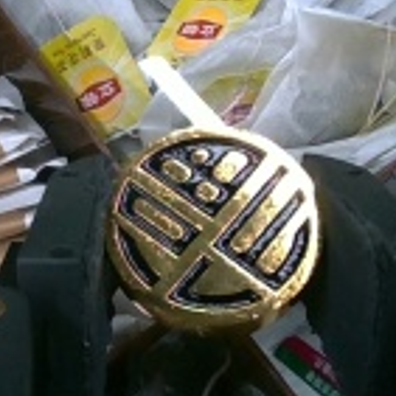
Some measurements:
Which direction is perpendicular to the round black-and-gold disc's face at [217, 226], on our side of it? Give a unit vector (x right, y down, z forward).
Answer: x=0.02, y=-0.43, z=-0.90
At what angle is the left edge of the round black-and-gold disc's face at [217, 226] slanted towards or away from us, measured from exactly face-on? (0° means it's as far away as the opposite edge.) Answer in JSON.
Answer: {"direction": "towards", "degrees": 3}
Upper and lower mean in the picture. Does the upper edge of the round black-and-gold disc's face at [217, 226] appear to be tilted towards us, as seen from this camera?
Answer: No.
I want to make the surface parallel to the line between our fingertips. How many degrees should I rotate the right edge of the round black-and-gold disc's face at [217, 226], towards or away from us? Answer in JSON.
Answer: {"turn": "away", "degrees": 3}
